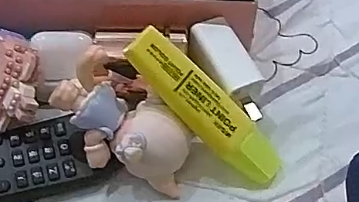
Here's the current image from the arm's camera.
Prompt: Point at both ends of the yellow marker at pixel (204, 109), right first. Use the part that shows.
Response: (275, 177) and (133, 40)

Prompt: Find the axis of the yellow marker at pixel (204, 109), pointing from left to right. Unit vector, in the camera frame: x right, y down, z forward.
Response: x=0.71, y=0.69, z=0.18

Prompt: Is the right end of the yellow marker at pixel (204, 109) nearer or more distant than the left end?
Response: More distant.

